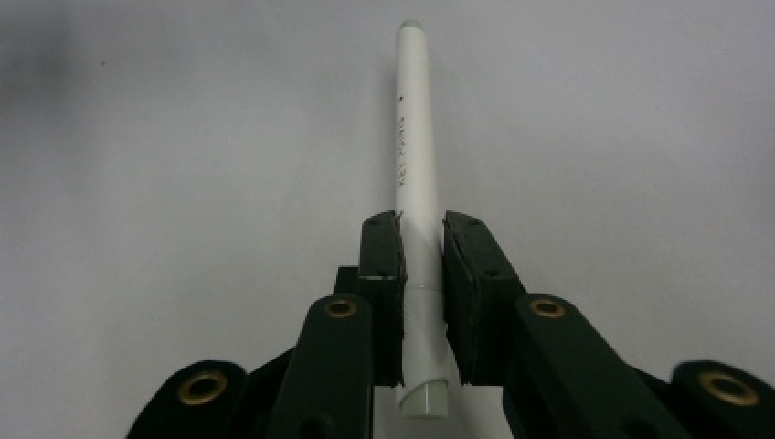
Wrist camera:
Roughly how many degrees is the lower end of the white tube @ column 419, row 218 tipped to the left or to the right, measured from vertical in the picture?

2° right.

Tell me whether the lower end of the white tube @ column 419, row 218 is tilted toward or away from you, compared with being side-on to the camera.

Toward.

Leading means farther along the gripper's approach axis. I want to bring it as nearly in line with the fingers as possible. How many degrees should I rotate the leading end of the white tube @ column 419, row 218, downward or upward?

Turn it 38° down.

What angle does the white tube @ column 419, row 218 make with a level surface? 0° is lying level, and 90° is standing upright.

2°.

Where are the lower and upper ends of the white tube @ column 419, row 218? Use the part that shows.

column 425, row 416 and column 412, row 20

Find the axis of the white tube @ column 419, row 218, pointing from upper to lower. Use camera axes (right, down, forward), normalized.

x=-0.02, y=0.83, z=-0.56

